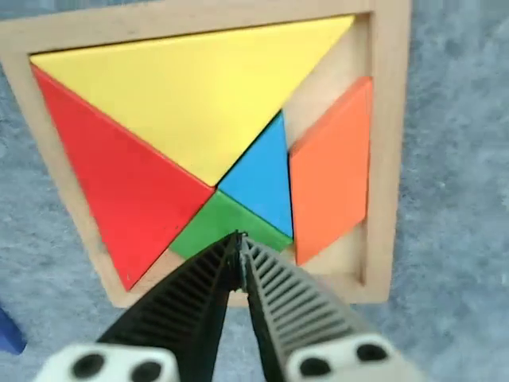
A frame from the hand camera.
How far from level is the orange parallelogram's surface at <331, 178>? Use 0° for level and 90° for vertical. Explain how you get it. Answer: Normal (right, down, forward): [-0.03, 0.51, -0.86]
Up: [-0.06, 0.50, -0.86]
Result: 2°
